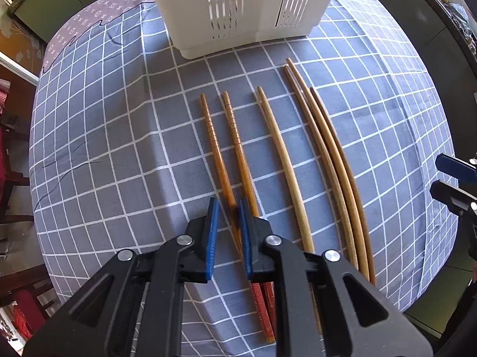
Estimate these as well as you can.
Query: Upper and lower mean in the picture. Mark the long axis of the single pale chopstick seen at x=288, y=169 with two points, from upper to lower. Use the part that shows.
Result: x=257, y=87 and x=310, y=253
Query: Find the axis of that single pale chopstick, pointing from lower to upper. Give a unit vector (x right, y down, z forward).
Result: [-0.30, -0.95, 0.02]
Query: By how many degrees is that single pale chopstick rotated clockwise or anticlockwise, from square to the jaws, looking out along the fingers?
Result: 19 degrees anticlockwise
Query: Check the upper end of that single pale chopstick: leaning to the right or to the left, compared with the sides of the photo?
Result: left
